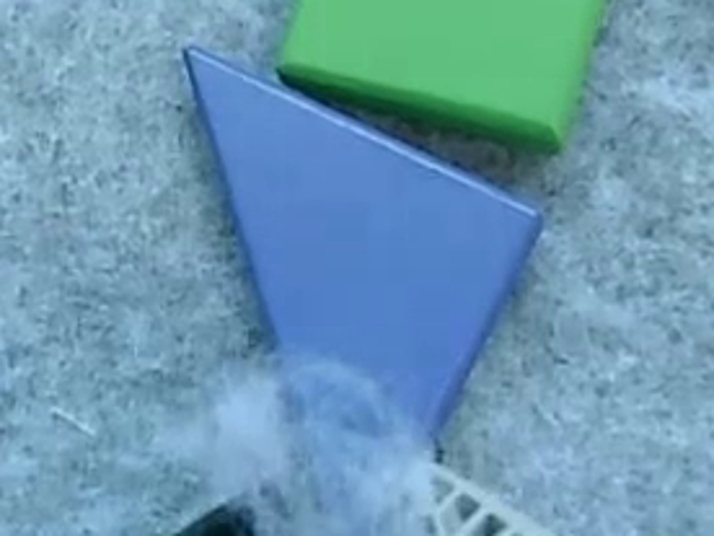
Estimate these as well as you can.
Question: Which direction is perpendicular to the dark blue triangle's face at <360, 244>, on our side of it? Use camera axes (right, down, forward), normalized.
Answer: (-0.13, -0.17, -0.98)

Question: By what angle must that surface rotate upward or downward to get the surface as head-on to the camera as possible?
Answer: Turn it down by 11°

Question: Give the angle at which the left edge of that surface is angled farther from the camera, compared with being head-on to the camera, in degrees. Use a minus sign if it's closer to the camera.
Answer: 7

